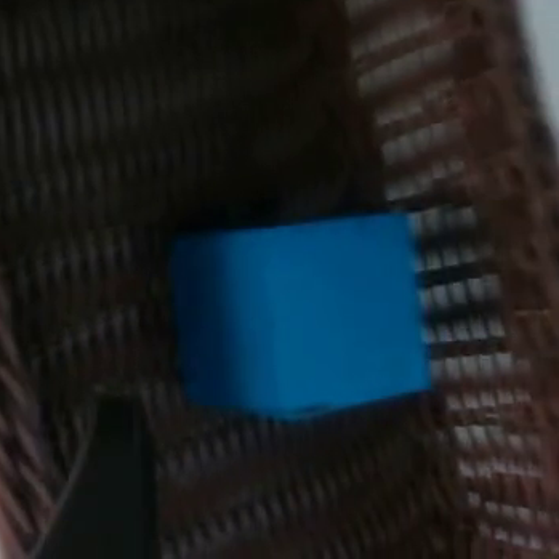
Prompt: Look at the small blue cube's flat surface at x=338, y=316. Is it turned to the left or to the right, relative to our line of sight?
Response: right

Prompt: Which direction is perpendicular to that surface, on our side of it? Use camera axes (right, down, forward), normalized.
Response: x=0.55, y=-0.02, z=-0.83

